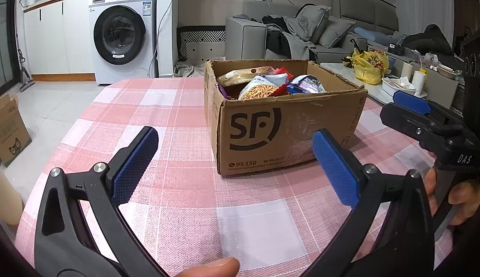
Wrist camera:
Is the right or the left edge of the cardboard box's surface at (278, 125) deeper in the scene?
Right.
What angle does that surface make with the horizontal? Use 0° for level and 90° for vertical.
89 degrees.
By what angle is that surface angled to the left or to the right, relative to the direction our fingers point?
11 degrees right.
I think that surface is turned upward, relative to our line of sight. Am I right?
Nope.
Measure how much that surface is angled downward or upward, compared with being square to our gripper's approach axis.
5 degrees down.
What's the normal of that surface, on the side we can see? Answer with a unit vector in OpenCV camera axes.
[0.22, 0.62, -0.75]
